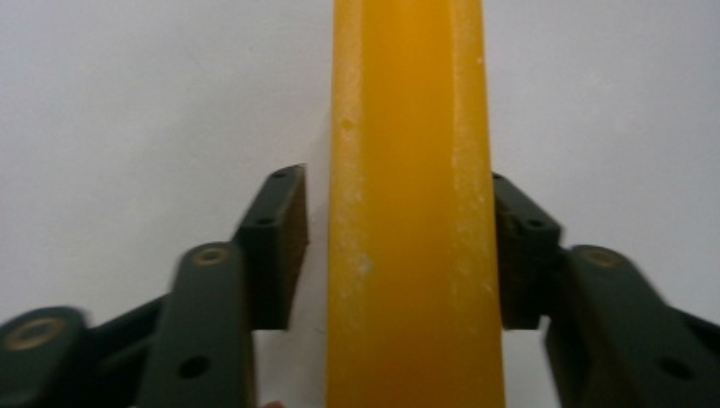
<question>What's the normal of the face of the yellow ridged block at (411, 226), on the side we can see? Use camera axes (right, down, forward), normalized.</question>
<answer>[0.00, -0.18, -0.98]</answer>
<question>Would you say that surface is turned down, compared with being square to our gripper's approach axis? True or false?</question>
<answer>False.</answer>
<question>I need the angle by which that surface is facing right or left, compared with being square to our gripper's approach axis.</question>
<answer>0 deg.</answer>
